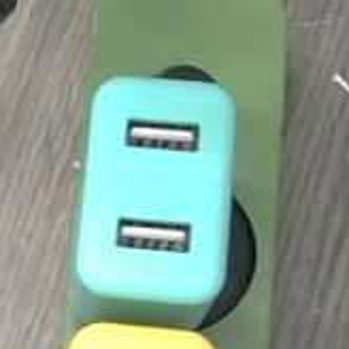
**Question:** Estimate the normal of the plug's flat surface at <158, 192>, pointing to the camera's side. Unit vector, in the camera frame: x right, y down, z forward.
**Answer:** [0.10, -0.30, -0.95]

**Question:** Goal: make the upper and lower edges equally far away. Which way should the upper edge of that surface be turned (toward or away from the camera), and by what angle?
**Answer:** Turn it toward the camera by 17°

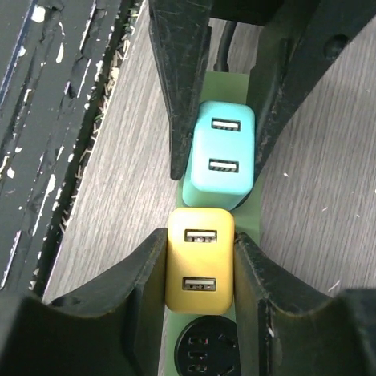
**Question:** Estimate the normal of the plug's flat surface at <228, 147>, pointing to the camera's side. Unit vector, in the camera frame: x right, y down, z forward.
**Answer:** [0.10, -0.21, -0.97]

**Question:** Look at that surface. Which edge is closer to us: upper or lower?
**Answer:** Lower

